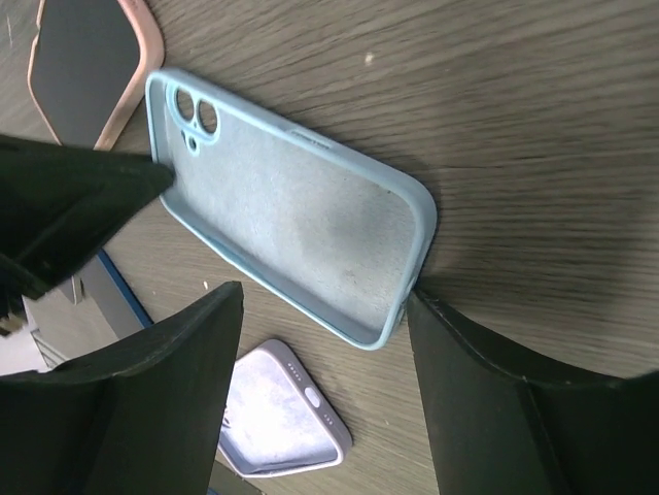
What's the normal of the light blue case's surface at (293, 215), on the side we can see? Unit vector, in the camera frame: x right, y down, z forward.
(-0.62, 0.39, -0.68)
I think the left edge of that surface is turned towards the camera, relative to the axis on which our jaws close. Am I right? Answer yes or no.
no
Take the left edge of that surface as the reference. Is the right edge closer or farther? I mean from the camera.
closer
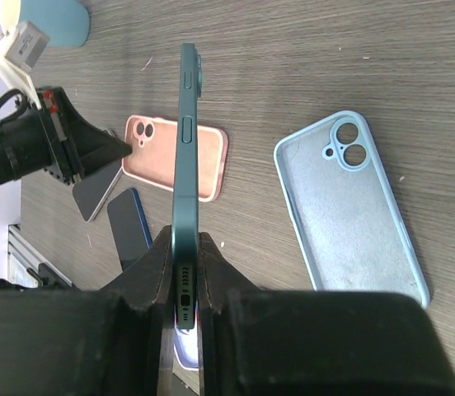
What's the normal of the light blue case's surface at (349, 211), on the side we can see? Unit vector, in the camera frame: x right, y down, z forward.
(-0.58, 0.07, -0.81)
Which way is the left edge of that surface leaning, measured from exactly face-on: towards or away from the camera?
away
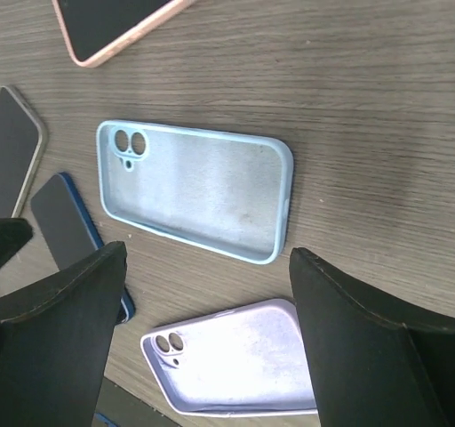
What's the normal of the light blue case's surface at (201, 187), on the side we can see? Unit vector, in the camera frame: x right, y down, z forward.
(-0.50, 0.24, -0.83)
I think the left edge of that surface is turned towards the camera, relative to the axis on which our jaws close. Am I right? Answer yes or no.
no
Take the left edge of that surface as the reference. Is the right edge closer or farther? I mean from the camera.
closer
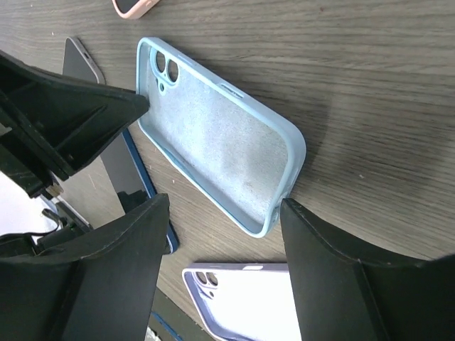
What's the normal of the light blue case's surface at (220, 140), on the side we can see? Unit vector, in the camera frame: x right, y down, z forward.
(-0.71, 0.29, -0.64)
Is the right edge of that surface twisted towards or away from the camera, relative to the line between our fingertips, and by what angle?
towards by 45 degrees
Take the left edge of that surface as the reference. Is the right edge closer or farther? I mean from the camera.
closer
